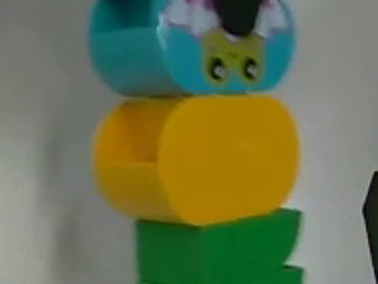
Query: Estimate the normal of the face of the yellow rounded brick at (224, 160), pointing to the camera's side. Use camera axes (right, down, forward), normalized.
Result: x=0.60, y=0.03, z=-0.80
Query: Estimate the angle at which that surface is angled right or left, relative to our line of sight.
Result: 39° right.
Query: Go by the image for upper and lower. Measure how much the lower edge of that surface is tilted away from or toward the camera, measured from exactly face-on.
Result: 3° away.
